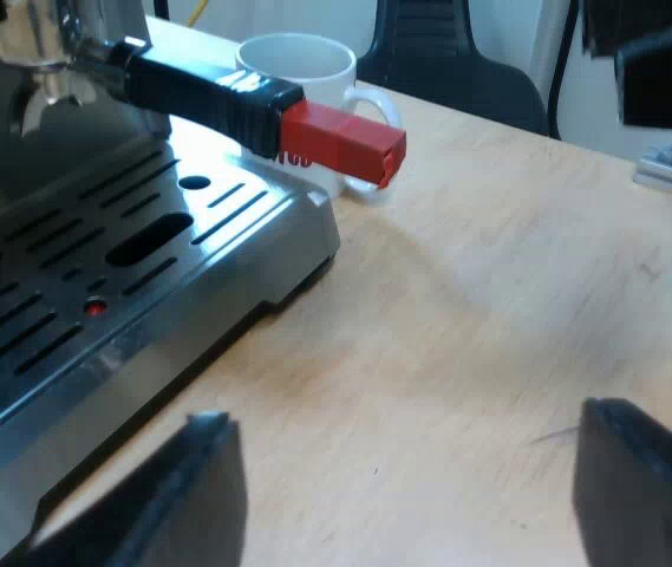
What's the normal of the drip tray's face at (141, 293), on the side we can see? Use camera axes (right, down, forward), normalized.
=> [0.04, -0.78, -0.63]
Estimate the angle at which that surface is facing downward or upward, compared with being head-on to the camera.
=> upward by 51 deg
